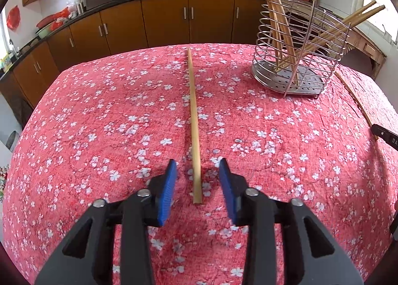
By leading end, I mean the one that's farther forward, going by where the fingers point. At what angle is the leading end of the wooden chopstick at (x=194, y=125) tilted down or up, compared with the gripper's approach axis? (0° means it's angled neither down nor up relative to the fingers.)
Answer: 36° up
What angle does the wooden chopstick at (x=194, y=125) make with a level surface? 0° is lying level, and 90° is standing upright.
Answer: 0°
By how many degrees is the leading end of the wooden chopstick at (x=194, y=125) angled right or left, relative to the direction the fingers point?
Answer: 4° left
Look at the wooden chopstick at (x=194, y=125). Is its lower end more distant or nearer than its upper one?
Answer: nearer
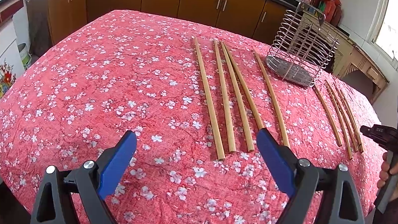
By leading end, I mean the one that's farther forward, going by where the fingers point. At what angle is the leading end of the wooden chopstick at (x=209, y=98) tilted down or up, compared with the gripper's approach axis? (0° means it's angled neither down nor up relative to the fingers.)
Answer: 28° up
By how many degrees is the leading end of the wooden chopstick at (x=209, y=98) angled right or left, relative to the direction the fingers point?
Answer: 7° left
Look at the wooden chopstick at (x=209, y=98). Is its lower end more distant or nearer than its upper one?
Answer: nearer
